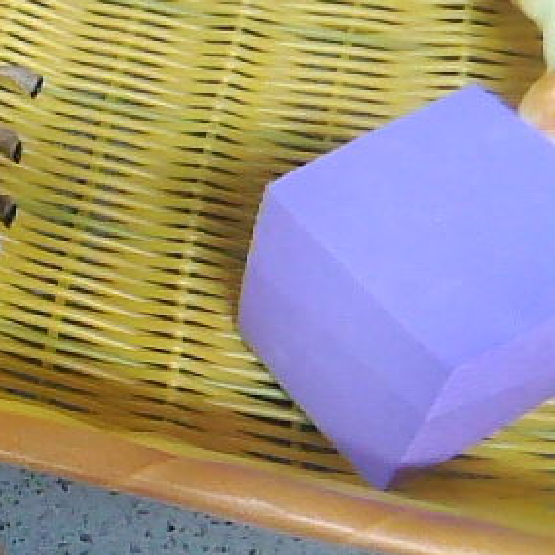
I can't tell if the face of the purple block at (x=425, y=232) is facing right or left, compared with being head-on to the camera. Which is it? right
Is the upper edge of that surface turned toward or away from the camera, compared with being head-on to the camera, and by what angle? 40 degrees away
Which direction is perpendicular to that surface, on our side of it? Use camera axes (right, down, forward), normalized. x=0.15, y=-0.59, z=-0.79
